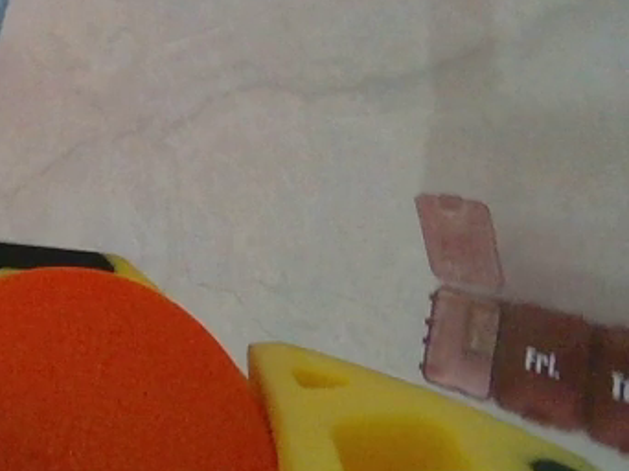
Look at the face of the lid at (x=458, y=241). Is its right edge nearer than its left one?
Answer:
yes
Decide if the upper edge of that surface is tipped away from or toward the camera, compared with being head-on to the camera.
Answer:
toward the camera
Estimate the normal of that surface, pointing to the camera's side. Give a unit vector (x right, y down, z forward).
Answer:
(-0.55, 0.51, -0.65)
